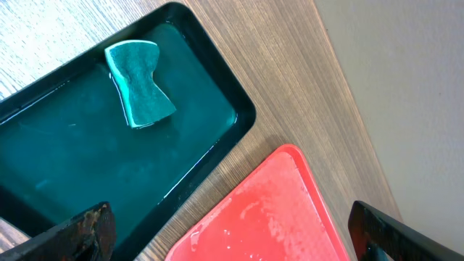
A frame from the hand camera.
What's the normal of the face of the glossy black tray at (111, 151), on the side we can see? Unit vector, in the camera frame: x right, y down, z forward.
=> x=0.56, y=-0.02, z=-0.83
